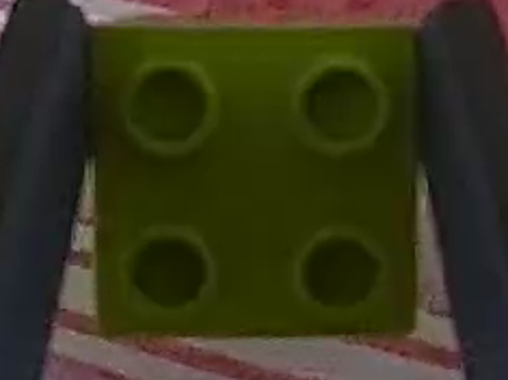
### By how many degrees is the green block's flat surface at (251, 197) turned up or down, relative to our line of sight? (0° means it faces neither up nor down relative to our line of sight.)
down by 18°

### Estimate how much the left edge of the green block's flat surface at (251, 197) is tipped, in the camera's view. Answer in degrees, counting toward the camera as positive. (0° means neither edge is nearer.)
-2

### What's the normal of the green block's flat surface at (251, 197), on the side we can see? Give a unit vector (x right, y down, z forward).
(-0.03, 0.30, -0.95)

